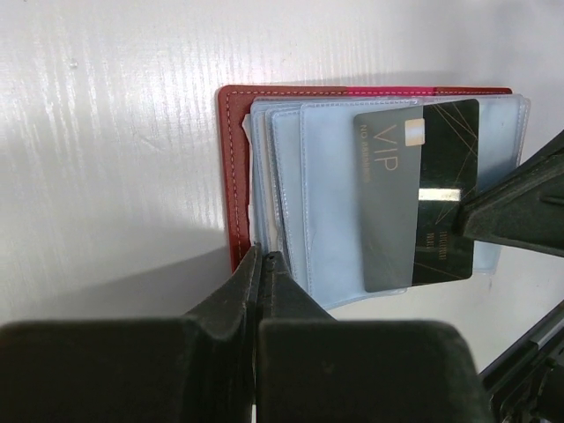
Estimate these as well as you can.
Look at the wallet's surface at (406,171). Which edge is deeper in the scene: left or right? right
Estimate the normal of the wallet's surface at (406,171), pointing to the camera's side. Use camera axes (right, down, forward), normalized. x=0.12, y=0.22, z=-0.97
